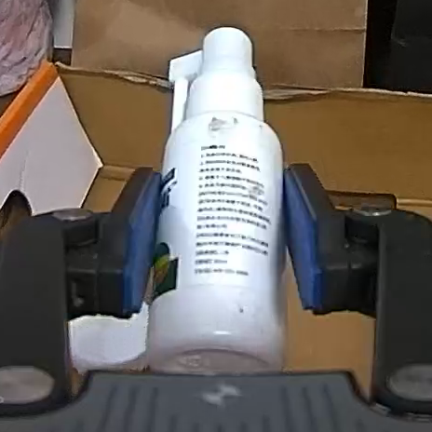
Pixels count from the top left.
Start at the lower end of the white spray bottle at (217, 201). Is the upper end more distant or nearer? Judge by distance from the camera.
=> More distant.
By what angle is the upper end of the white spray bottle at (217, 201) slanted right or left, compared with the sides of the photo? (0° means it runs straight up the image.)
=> Right by 1 deg.
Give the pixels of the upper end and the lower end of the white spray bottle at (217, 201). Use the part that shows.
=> (219, 27) and (215, 374)
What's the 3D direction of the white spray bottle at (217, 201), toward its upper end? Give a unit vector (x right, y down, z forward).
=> [0.01, -0.75, 0.66]
